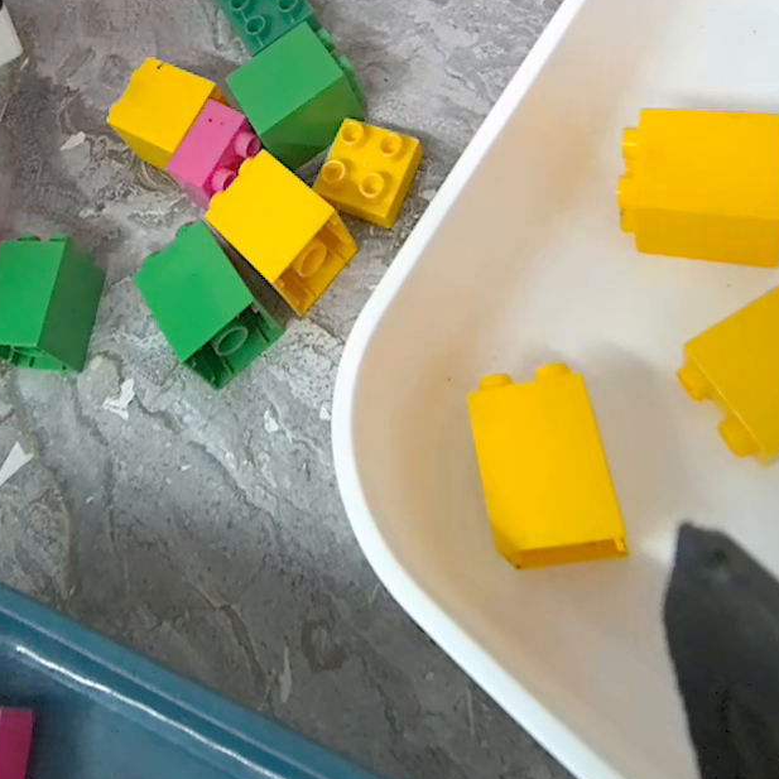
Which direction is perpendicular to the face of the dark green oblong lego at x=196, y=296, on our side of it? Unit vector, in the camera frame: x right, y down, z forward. x=-0.23, y=-0.26, z=-0.94
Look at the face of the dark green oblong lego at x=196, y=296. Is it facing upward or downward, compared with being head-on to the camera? Upward.
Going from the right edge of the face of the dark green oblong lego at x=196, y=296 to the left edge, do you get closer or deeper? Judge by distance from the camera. Deeper.
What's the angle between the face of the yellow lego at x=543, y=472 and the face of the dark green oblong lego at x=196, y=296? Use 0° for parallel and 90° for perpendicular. 2 deg.
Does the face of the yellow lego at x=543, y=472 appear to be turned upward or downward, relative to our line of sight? Upward.
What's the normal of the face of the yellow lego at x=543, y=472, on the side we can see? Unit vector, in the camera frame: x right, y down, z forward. x=-0.25, y=-0.27, z=-0.93
